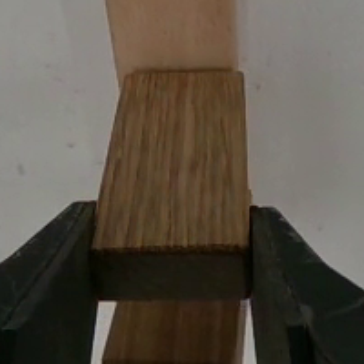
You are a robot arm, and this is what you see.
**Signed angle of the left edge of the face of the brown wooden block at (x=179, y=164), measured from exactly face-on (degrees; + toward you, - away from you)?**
-5

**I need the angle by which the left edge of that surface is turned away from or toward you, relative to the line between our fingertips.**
2 degrees away from me.

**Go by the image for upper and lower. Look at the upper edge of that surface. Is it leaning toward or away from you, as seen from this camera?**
Away from me.

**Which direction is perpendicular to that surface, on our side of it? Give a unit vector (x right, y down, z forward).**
x=-0.05, y=-0.74, z=-0.67

